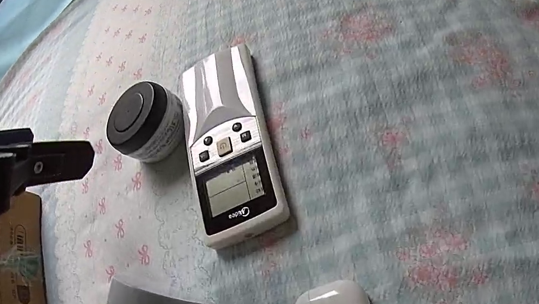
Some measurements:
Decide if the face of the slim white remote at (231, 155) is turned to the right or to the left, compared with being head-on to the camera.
Left
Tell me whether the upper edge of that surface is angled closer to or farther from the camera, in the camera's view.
Farther
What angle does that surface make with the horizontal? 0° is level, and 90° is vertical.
5 degrees
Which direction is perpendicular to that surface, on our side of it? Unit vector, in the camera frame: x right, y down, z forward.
[-0.31, -0.39, -0.87]
